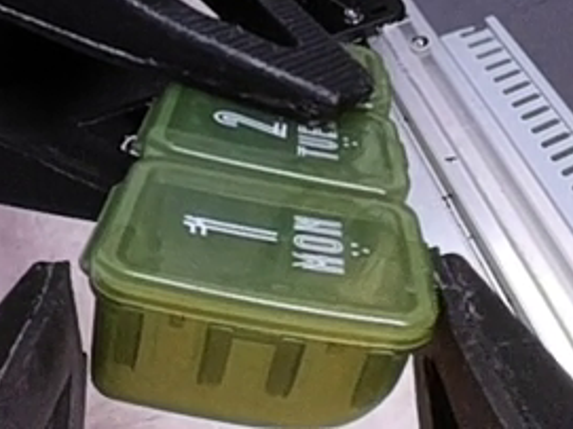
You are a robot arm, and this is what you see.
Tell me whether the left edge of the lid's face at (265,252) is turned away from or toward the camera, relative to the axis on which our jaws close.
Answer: toward
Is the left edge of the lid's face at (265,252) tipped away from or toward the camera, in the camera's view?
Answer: toward
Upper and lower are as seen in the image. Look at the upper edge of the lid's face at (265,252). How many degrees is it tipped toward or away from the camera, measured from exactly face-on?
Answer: 50° away
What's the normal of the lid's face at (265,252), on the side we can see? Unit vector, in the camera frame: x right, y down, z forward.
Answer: x=0.22, y=-0.78, z=-0.58
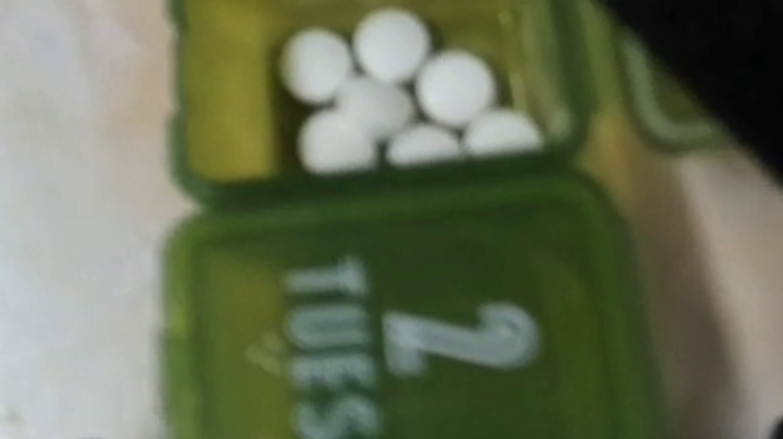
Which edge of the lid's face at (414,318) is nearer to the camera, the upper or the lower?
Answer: lower
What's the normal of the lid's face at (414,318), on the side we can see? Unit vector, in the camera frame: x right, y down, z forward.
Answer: x=-0.02, y=-0.28, z=-0.96
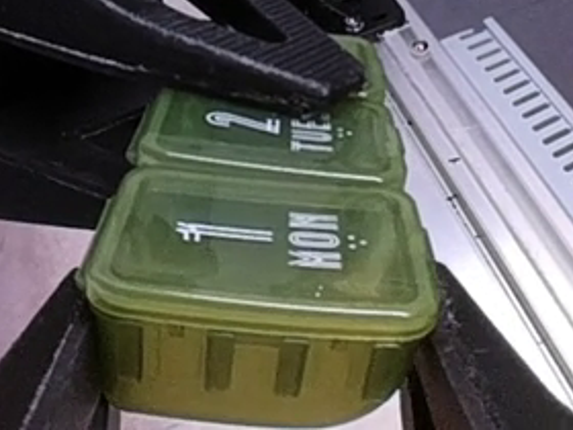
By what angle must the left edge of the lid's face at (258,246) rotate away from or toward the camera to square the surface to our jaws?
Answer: turn it 6° away from the camera
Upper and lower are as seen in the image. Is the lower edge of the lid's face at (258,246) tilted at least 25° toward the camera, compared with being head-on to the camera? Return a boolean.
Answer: true
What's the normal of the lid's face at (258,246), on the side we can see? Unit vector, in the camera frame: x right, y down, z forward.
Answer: x=0.11, y=-0.78, z=-0.62
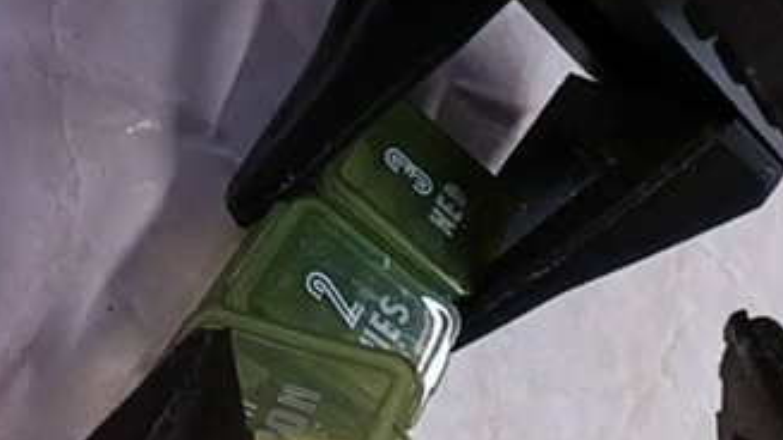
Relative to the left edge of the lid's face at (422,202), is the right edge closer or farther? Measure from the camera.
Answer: farther
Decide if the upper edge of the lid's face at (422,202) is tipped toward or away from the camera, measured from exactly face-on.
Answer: away
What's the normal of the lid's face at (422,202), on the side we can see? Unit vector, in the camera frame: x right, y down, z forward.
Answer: x=0.53, y=-0.20, z=-0.82
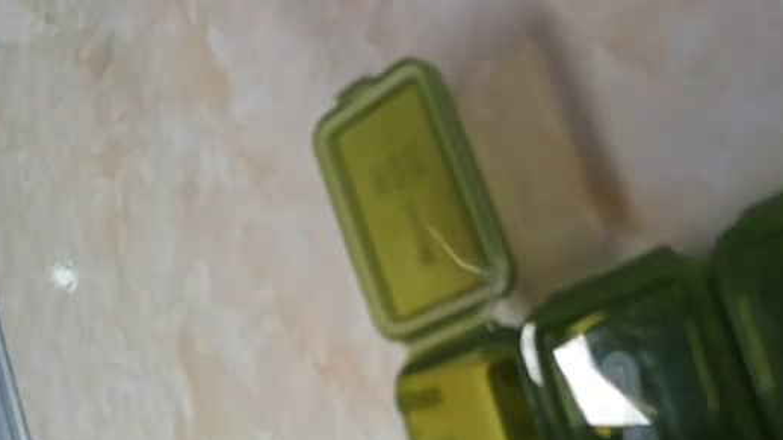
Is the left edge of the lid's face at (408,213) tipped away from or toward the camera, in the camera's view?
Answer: away
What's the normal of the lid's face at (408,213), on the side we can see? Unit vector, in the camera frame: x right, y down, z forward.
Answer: x=-0.63, y=0.03, z=-0.78
